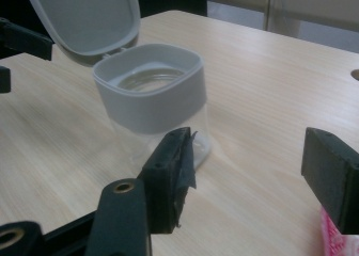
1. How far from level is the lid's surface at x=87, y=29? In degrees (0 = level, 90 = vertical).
88 degrees
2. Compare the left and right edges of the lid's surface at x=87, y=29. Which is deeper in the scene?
right
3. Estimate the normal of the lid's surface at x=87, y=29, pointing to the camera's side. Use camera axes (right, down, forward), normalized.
(0.74, 0.32, -0.59)
